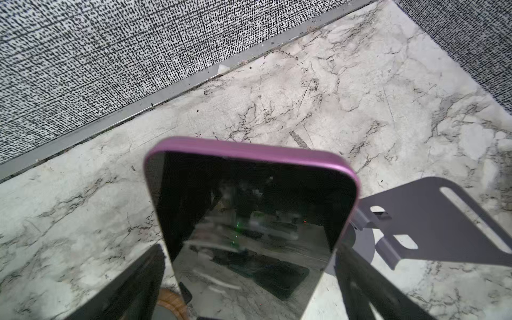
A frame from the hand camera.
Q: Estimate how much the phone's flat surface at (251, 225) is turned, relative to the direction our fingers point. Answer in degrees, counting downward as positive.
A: 5
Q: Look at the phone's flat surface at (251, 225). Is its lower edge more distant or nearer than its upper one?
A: more distant
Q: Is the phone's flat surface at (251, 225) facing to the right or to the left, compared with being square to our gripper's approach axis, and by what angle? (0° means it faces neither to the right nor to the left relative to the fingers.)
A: 7° left
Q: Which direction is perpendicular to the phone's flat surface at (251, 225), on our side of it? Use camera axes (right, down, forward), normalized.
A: (-0.08, 0.54, -0.84)
